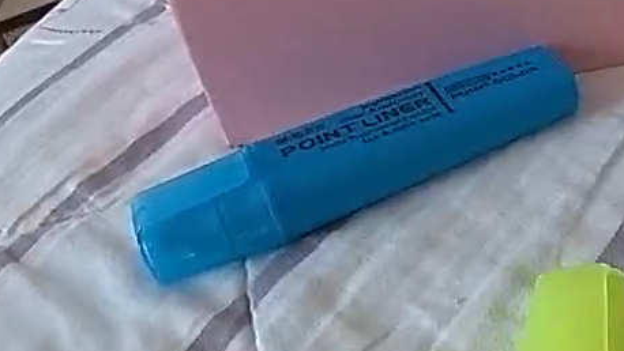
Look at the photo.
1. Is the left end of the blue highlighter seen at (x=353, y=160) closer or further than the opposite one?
Closer
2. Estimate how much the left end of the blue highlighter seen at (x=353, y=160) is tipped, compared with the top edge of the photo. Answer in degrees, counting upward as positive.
-22
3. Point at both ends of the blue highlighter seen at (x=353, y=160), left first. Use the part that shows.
(x=137, y=252) and (x=575, y=77)
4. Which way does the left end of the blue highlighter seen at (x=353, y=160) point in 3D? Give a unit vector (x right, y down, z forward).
[-0.92, 0.37, -0.10]
